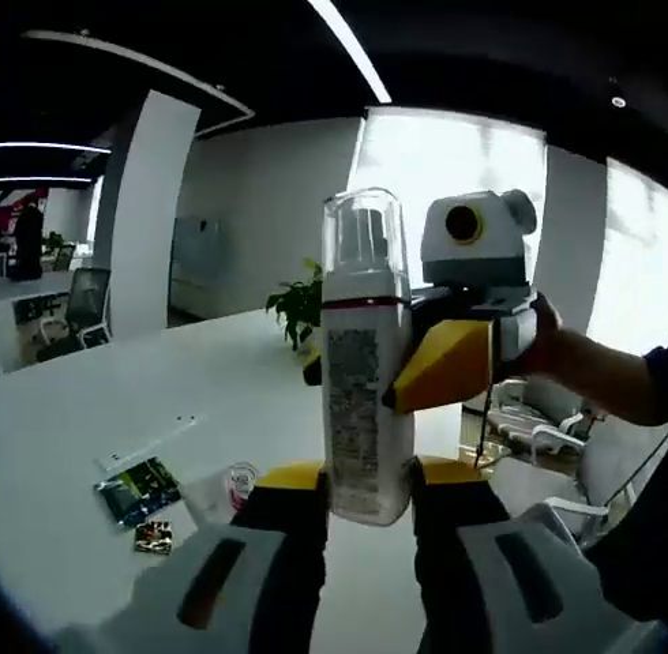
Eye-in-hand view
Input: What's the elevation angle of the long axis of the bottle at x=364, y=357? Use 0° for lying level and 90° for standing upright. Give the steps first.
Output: Ends: upper x=362, y=188; lower x=365, y=525
Axis, lower to upper (right, down, forward): x=-0.01, y=-1.00, z=0.04
Up: x=0.15, y=-0.95, z=-0.26
Result: 70°.
